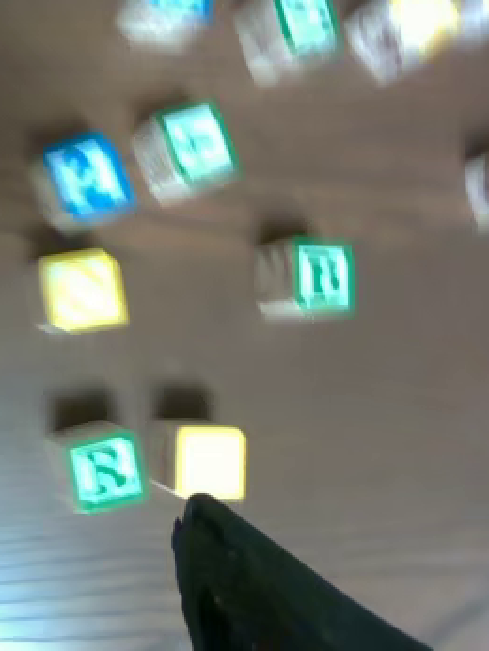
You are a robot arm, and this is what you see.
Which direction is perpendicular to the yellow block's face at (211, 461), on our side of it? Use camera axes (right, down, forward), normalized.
(0.51, -0.04, -0.86)
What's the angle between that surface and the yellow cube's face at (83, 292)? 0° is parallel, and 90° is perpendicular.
1 degree
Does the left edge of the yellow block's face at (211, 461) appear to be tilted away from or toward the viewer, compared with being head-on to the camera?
toward
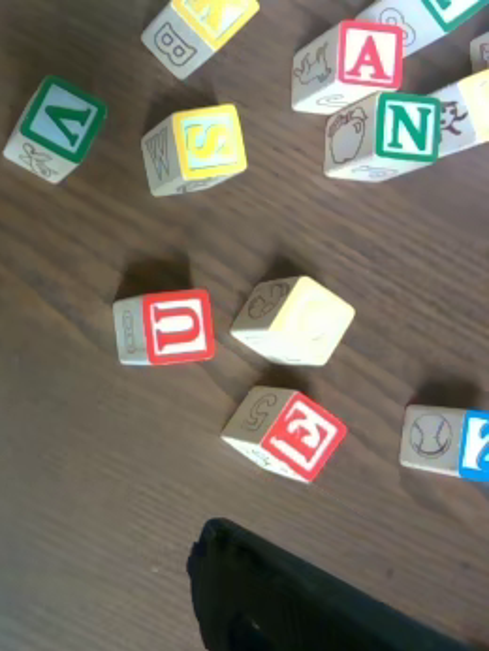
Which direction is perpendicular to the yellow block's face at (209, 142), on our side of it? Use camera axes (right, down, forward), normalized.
(0.53, -0.04, -0.85)
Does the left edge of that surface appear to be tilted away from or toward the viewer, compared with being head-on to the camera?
toward
